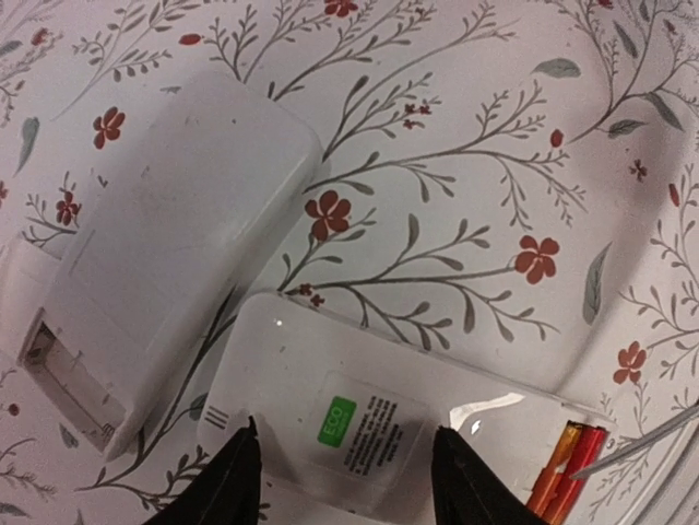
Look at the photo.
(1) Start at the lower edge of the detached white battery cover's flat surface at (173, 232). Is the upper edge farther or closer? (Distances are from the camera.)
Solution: Farther
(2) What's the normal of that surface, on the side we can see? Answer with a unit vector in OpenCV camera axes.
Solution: (0.04, -0.07, -1.00)
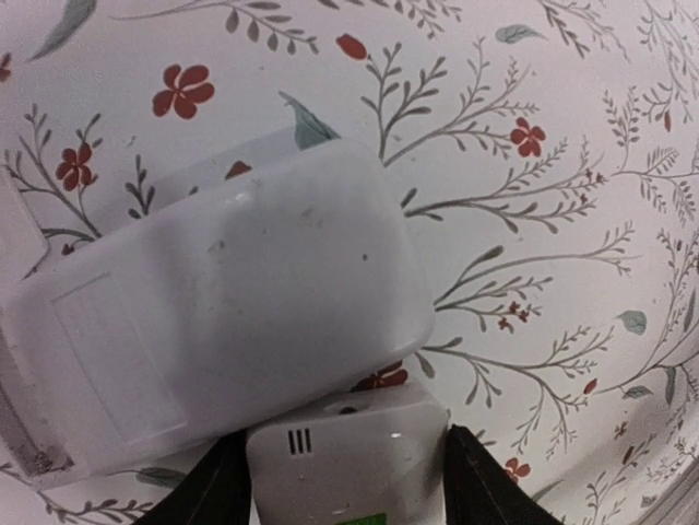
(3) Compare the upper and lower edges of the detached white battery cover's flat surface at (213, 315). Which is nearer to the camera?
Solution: Upper
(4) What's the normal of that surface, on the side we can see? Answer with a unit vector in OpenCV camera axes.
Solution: (0.22, 0.09, -0.97)
